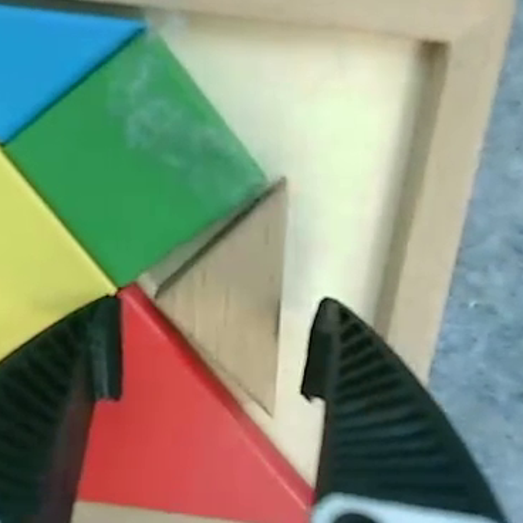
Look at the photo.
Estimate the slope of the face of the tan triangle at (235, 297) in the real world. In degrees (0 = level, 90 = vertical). 5 degrees.
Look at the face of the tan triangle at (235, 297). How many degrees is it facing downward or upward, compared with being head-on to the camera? Down by 24 degrees.
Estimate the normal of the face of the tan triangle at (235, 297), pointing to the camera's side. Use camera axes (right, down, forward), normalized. [0.01, 0.36, -0.93]
